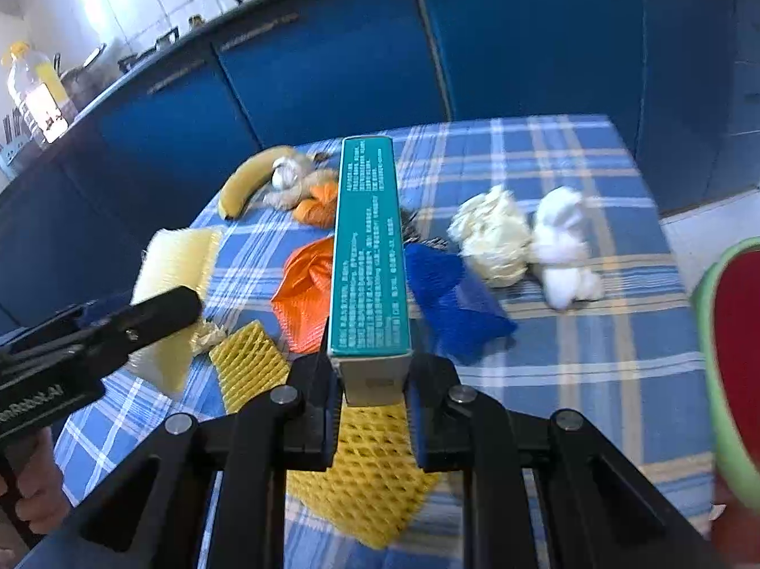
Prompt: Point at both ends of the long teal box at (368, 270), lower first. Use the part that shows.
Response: (370, 405) and (366, 136)

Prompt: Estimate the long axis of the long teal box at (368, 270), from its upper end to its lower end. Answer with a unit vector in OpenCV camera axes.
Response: [0.03, 0.86, -0.52]

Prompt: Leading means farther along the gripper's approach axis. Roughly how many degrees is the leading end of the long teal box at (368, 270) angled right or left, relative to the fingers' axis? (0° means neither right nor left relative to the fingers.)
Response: 1 degree left

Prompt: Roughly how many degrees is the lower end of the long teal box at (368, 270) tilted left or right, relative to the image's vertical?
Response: 1 degree right

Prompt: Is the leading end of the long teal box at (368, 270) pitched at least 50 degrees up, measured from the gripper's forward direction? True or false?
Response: false

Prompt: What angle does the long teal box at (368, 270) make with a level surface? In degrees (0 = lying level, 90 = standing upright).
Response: 9 degrees

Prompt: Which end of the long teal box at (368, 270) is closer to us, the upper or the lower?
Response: lower

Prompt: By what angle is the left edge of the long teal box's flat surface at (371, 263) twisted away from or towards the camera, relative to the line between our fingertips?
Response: 1 degree away

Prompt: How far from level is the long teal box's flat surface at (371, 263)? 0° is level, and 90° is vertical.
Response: 18 degrees

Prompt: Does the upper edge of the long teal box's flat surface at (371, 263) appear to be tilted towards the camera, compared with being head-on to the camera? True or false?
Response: false

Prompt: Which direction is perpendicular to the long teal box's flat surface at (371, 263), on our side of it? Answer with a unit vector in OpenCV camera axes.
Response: [0.01, -0.54, -0.84]

